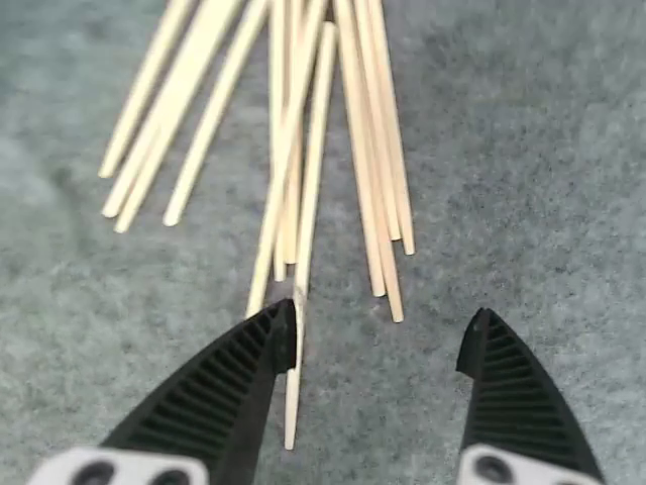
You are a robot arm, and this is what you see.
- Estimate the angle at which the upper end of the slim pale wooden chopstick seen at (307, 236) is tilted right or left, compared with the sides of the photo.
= right by 5 degrees
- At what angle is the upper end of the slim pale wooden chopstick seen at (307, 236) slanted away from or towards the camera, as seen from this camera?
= towards by 17 degrees
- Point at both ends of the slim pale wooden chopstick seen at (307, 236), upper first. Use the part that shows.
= (327, 22) and (287, 449)
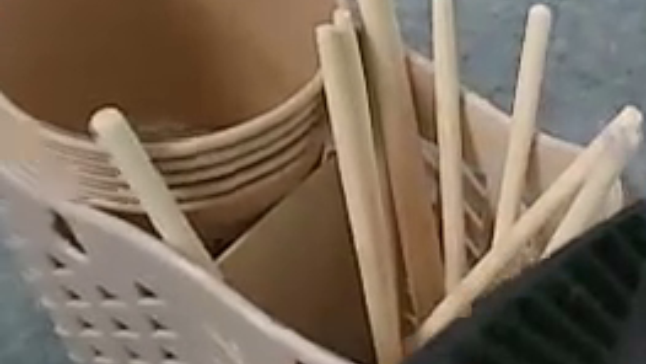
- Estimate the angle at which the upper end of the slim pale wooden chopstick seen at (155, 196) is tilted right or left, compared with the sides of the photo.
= left by 34 degrees
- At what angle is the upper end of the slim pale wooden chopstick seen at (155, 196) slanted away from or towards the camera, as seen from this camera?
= towards by 34 degrees
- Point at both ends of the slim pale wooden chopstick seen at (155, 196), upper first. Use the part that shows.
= (98, 111) and (210, 280)
